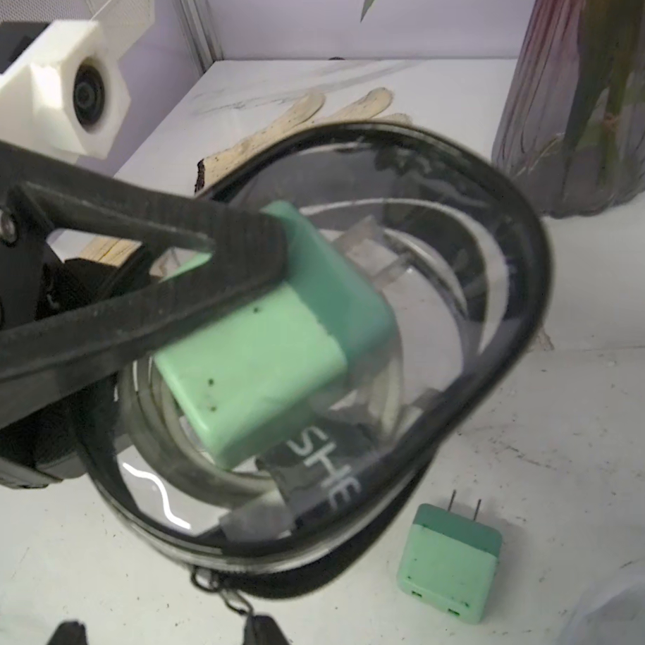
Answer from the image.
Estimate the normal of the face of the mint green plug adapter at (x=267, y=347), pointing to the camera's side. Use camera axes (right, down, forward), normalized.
x=0.09, y=-0.41, z=-0.91
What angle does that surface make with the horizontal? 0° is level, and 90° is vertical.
20 degrees
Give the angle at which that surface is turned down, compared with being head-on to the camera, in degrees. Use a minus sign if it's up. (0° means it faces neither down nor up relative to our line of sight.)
-22
